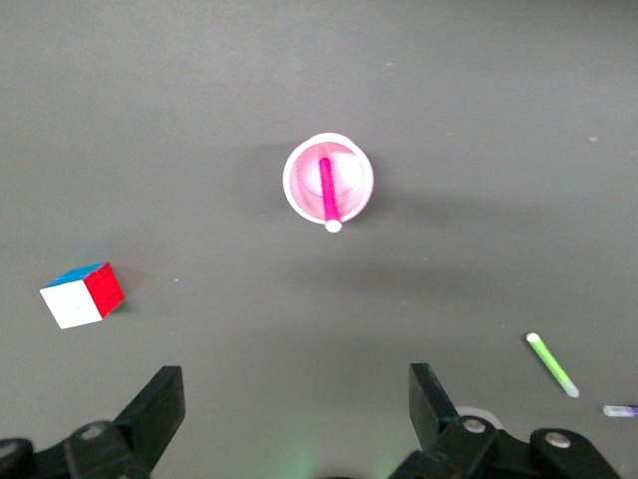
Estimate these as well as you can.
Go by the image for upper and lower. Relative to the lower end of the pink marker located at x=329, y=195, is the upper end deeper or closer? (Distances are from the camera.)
Deeper.
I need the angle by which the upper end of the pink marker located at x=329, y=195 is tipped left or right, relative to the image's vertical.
8 degrees left.
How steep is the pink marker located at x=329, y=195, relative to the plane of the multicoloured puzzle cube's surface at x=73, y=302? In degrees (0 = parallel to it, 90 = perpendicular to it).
54 degrees.
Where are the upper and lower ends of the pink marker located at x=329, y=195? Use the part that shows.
x=324, y=157 and x=334, y=232
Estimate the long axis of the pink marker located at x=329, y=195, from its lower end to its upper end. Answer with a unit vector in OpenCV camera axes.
(-0.08, -0.81, 0.58)
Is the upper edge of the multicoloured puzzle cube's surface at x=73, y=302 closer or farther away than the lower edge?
Closer.
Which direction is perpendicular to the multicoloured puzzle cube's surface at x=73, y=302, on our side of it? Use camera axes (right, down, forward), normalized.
(-0.02, 0.32, -0.95)
